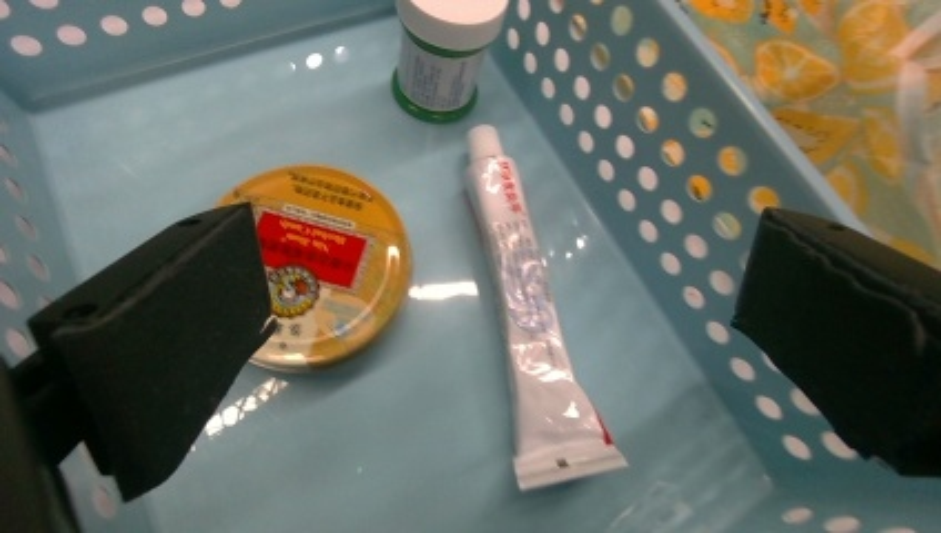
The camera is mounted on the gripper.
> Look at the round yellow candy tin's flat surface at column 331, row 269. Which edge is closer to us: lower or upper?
The lower edge
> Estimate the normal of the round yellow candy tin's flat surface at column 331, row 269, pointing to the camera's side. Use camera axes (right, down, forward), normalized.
(0.16, -0.34, -0.93)
